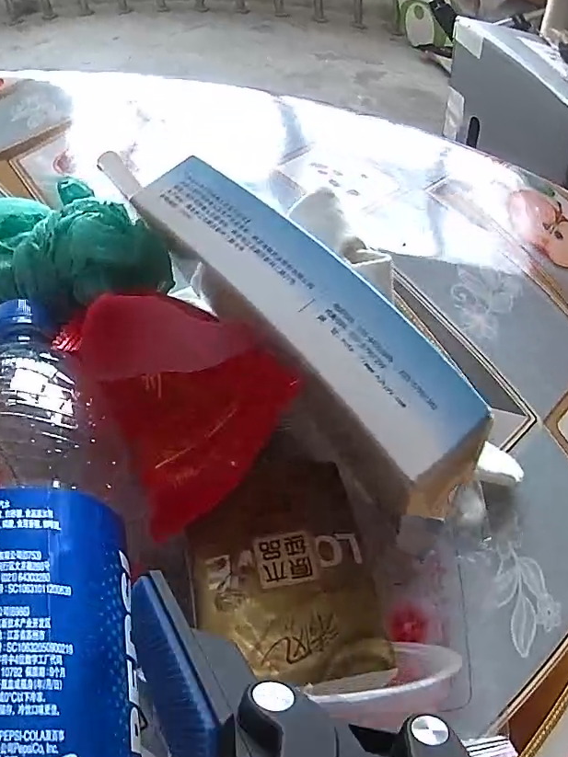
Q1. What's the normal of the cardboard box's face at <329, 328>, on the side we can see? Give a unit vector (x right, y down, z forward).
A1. x=-0.02, y=-0.55, z=-0.83

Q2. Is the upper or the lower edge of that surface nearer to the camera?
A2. lower

